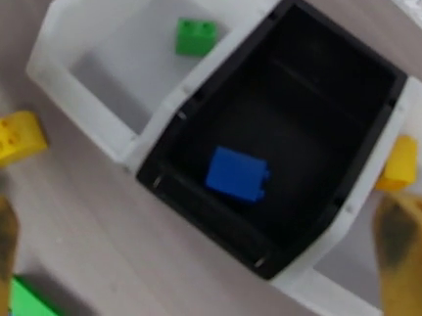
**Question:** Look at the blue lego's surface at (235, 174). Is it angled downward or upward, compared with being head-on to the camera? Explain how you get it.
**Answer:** Normal (right, down, forward): [0.17, -0.28, -0.95]
Result: up

